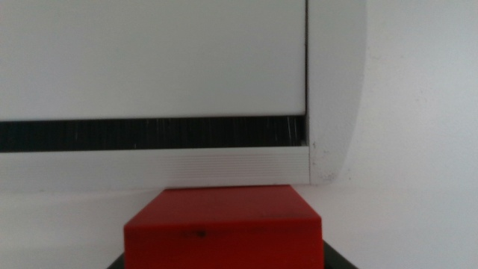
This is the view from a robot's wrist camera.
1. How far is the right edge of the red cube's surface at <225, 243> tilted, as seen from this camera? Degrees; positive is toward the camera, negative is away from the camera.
0
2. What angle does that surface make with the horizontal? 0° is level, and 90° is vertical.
8°
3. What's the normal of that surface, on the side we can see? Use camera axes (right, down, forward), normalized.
x=0.04, y=-0.06, z=-1.00
